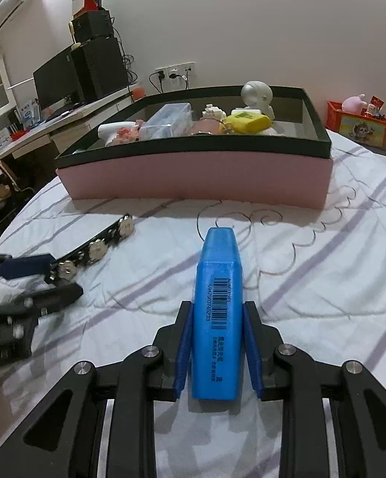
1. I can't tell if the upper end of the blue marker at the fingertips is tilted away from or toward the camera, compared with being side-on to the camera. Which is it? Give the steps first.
Ends: upper (222, 227); lower (212, 399)
Axis, lower to upper (right, down, forward): [0.11, -0.80, 0.59]
Result: away from the camera
